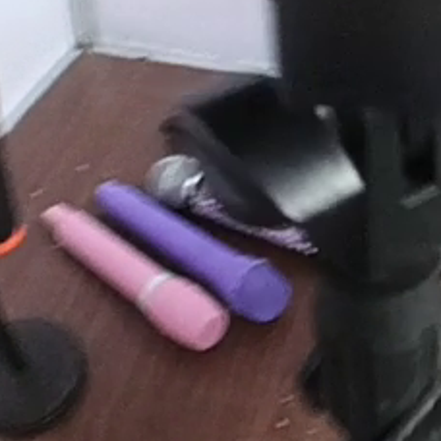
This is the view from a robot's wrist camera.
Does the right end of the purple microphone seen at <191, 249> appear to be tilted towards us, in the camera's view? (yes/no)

Yes.

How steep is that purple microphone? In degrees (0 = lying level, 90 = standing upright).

6 degrees.

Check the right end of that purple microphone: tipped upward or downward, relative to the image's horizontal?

Downward.

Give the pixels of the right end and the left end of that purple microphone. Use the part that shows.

<285, 309> and <99, 188>

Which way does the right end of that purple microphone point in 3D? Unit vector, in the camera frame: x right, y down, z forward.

(0.69, 0.41, -0.60)

